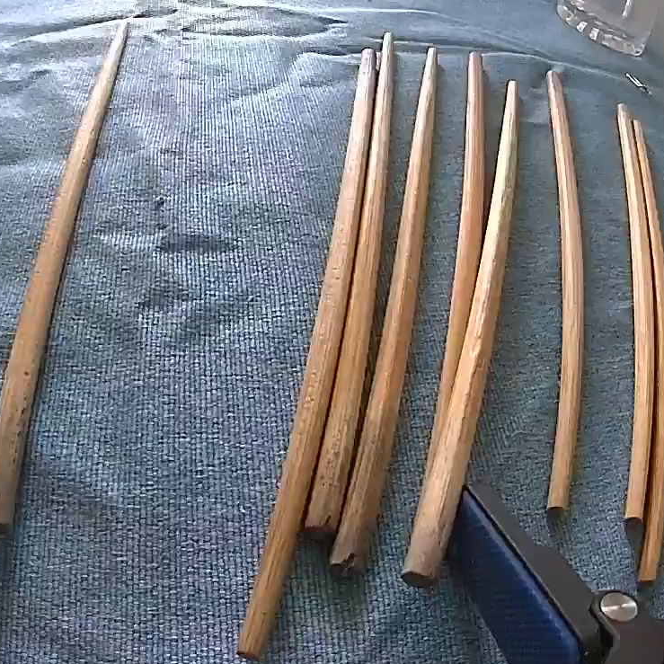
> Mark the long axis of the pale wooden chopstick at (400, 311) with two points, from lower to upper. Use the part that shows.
(343, 570) and (427, 47)
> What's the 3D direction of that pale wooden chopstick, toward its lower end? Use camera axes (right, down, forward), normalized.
(-0.21, 0.77, -0.60)
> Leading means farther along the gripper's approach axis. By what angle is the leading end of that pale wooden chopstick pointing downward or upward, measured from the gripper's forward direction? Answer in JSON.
{"direction": "up", "degrees": 39}
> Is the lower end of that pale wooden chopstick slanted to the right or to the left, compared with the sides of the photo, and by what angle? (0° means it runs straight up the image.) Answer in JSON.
{"direction": "left", "degrees": 9}
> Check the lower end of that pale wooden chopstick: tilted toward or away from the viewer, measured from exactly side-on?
toward
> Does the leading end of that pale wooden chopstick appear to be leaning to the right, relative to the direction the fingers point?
yes
